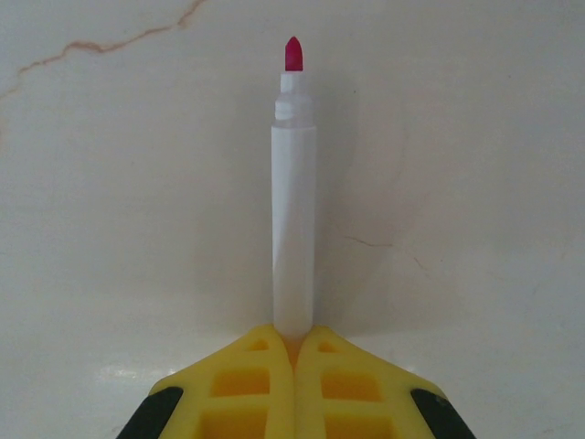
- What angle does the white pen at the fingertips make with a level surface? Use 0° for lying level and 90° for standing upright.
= 1 degree.
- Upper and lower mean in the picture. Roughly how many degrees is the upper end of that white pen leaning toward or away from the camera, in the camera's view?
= Toward by 11 degrees.
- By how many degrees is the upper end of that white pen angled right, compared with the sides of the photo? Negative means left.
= 0
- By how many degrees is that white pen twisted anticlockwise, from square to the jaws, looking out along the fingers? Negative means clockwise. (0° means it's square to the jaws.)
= 0
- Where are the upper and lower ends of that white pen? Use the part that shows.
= <293, 37> and <293, 339>
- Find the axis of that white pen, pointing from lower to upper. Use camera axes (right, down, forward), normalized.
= x=0.00, y=-0.97, z=-0.23
